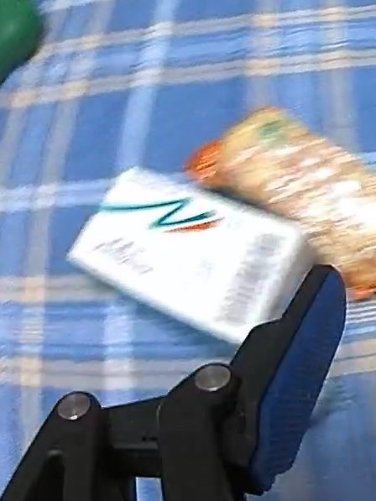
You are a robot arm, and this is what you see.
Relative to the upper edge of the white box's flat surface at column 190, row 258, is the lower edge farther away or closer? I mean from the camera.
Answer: closer
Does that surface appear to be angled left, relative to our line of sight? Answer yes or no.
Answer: yes
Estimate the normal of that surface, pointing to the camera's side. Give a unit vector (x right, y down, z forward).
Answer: x=-0.35, y=-0.50, z=-0.79
